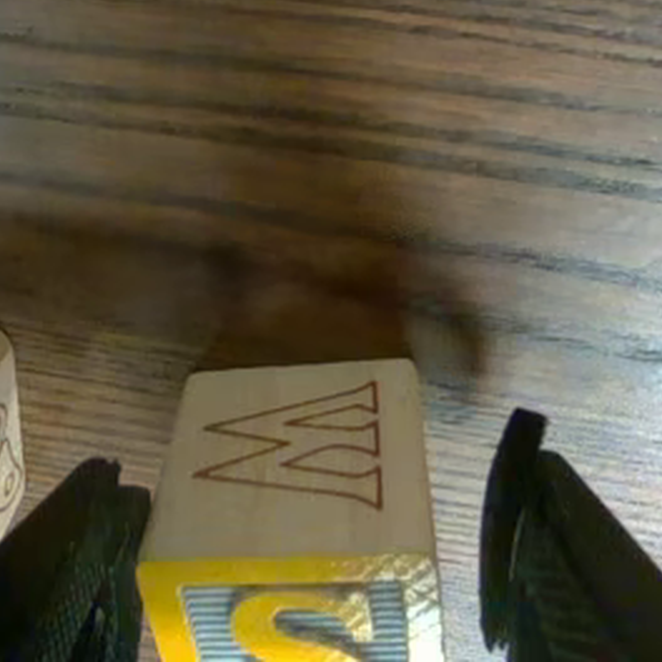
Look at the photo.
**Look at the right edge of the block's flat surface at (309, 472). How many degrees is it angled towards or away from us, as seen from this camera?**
Towards by 5°

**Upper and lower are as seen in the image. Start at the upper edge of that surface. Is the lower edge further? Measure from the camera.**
No

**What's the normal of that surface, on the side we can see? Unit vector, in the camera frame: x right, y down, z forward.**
[-0.06, -0.79, -0.61]

